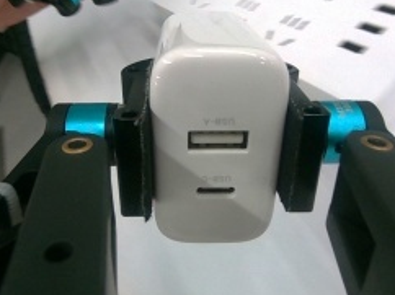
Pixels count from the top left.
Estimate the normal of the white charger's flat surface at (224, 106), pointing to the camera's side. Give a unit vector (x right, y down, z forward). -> x=0.03, y=0.46, z=-0.89
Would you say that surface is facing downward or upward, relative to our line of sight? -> down
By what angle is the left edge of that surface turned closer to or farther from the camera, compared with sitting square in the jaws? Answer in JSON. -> {"direction": "farther", "degrees": 2}
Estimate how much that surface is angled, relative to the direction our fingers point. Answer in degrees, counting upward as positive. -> -3
